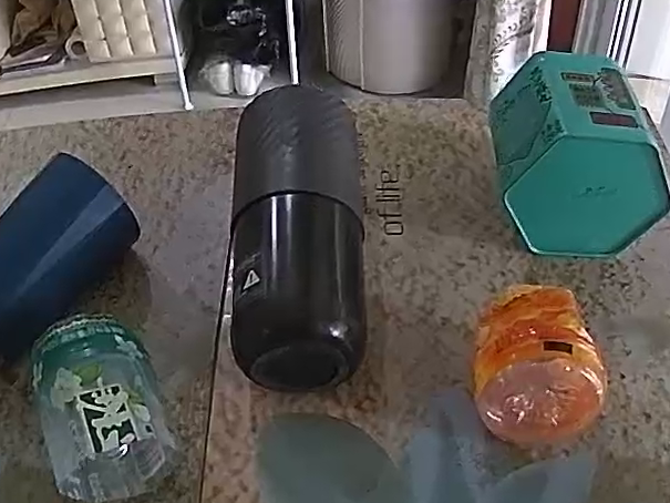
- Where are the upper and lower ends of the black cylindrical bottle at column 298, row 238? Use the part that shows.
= column 303, row 85 and column 294, row 391
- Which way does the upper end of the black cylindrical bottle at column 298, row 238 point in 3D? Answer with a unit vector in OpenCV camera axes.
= [0.00, -0.82, 0.57]
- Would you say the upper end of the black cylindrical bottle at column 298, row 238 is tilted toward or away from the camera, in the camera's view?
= away
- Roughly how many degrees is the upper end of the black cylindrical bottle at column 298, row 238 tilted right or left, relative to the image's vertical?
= 2° right
